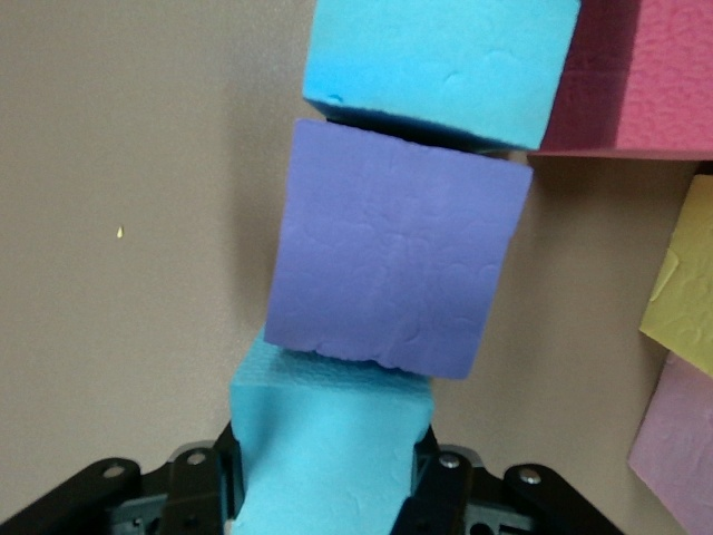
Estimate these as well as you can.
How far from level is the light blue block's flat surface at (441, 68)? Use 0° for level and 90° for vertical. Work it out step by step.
Normal (right, down, forward): (-0.02, 0.22, -0.97)
Up: (-0.02, 0.26, -0.97)
Result: 2°
